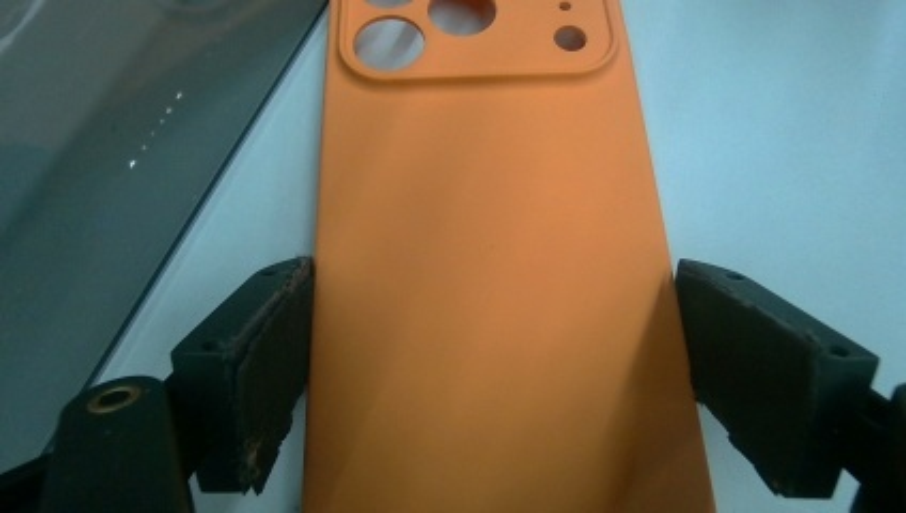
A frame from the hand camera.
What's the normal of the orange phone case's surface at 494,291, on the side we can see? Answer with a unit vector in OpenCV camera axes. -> x=-0.01, y=-0.31, z=-0.95
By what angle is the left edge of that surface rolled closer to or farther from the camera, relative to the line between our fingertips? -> 0°.
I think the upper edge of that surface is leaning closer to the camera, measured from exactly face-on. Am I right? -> No.
